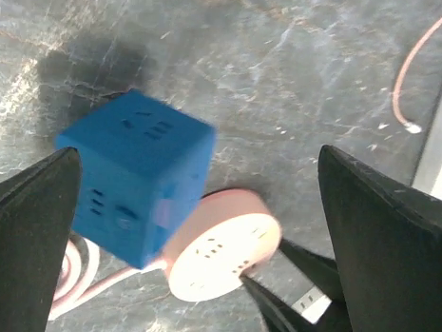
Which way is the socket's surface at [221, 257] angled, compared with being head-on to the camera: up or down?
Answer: down
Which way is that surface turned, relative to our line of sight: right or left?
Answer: right
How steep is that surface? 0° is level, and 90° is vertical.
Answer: 2 deg
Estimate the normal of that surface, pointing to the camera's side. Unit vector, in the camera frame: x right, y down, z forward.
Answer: [0.47, 0.60, -0.64]
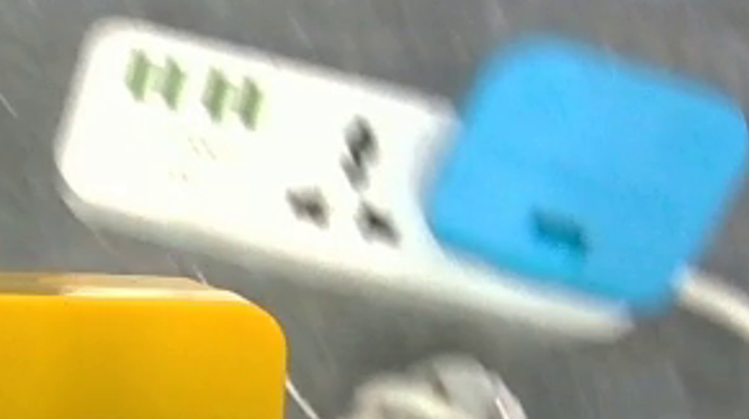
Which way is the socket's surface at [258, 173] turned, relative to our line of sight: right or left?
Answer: right
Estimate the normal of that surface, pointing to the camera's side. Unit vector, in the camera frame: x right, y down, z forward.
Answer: [0.24, -0.18, -0.95]
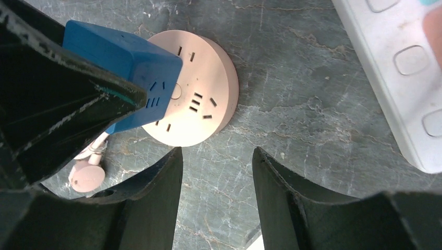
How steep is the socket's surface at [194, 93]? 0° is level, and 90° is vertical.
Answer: 1 deg
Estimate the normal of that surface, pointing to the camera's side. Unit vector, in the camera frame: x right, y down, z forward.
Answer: [-0.32, 0.19, -0.93]
